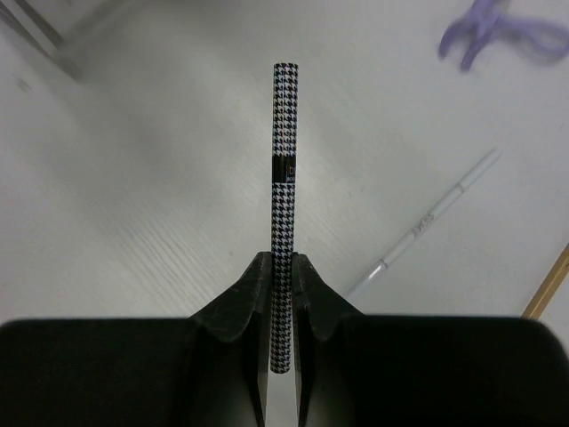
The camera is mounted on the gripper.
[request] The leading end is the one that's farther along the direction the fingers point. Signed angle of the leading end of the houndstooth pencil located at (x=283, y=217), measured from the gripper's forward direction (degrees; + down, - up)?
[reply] -47
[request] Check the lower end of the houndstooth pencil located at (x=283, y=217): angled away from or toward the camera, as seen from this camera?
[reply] Away.
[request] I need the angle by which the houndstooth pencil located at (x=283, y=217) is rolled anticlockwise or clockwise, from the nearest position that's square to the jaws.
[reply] Clockwise by 2°.
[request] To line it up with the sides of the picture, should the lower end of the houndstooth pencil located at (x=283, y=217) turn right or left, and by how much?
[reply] Turn it right by 1°.
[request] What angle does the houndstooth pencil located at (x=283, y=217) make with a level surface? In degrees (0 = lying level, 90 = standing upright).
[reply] 15°.
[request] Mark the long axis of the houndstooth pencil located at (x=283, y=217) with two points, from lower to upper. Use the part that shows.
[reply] (x=280, y=373) and (x=285, y=63)
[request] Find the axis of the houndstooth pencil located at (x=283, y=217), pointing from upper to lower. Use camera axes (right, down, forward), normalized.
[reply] x=-0.02, y=0.99, z=0.11
